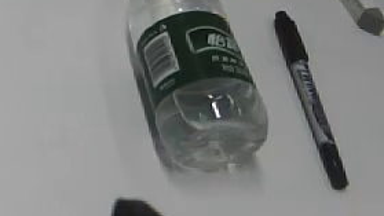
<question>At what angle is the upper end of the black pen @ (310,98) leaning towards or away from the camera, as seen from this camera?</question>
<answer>Away by 35°</answer>
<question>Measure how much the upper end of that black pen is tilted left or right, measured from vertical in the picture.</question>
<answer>Left by 19°</answer>
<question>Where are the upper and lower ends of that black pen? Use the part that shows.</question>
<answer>(279,11) and (342,189)</answer>
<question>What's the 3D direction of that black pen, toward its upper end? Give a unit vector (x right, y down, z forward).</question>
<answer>[-0.15, -0.80, 0.58]</answer>
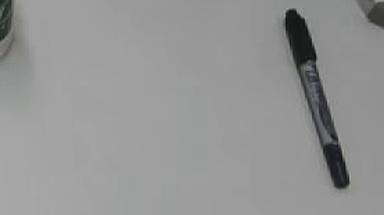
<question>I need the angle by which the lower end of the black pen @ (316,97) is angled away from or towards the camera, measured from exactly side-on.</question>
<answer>Towards by 30°</answer>
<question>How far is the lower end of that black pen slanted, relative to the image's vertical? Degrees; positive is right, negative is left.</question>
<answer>17</answer>
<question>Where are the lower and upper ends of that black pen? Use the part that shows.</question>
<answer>(343,188) and (290,9)</answer>
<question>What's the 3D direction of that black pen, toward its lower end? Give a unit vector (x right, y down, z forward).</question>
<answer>[0.15, 0.84, -0.52]</answer>
